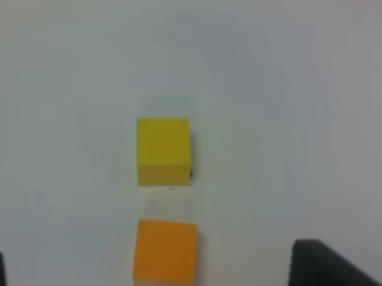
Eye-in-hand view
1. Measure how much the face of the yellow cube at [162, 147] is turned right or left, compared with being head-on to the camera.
2 deg right.
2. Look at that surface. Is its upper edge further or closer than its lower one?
Further.
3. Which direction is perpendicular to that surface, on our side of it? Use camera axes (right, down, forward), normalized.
[0.08, -0.46, -0.88]
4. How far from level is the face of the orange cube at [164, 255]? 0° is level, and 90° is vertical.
3 deg.
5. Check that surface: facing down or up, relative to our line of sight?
Up.
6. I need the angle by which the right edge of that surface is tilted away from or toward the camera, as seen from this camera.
2 deg away.
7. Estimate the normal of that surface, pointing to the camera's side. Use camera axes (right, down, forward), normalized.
[0.08, -0.45, -0.89]
